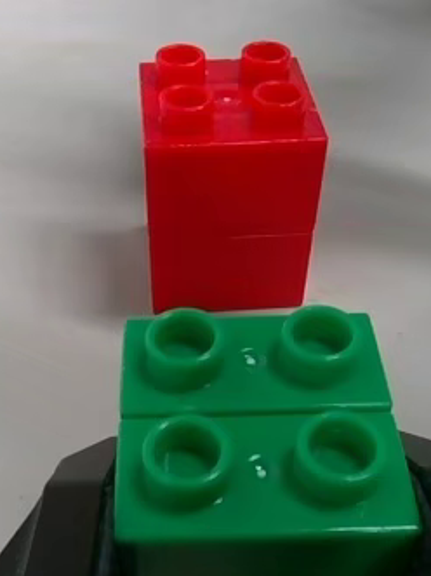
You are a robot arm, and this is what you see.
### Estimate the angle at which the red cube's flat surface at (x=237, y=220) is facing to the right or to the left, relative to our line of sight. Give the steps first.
Normal (right, down, forward): [0.10, 0.61, -0.78]
Result: 9 degrees right.

